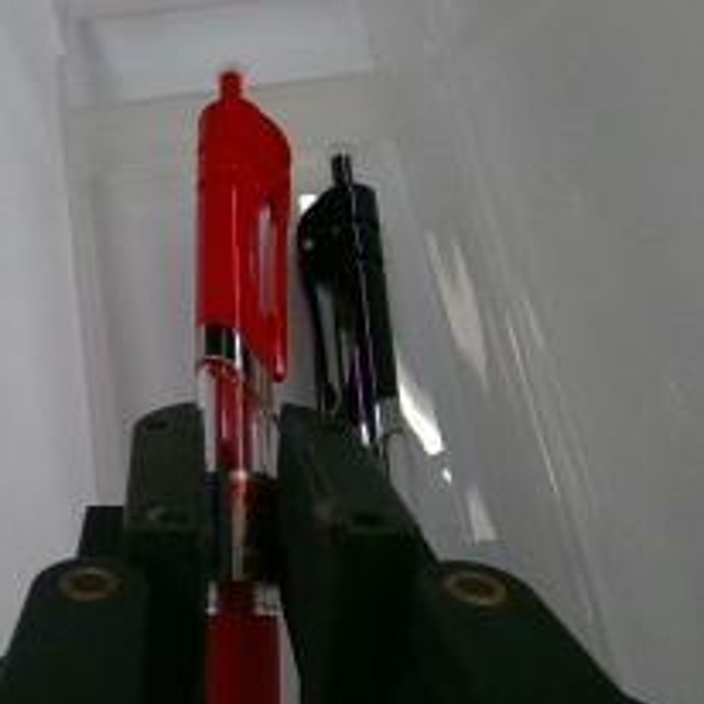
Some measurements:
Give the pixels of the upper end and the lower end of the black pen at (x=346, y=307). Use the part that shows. (x=336, y=155) and (x=356, y=454)
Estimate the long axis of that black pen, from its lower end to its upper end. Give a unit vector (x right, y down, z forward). (-0.07, -0.95, 0.29)
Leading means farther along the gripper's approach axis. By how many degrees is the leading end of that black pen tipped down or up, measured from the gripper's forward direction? up by 59°
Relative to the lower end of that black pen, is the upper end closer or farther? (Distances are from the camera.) farther
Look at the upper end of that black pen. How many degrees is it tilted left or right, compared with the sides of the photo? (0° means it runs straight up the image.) left by 4°
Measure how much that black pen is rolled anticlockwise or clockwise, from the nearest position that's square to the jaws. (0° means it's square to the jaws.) anticlockwise by 1°
